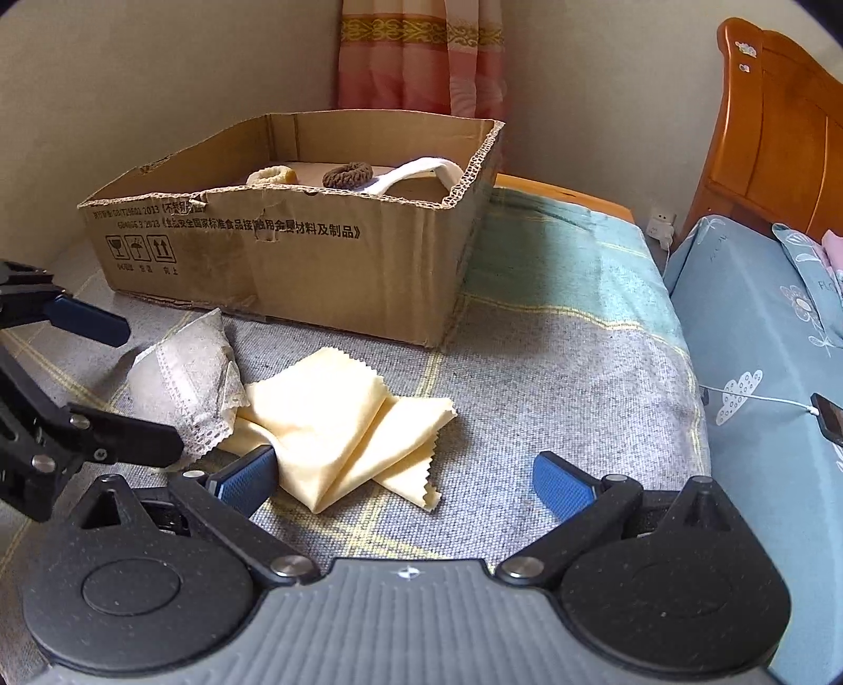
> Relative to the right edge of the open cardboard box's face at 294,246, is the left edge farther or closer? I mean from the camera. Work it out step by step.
Normal (right, down, forward): [-0.23, 0.66, -0.71]
Result: Farther
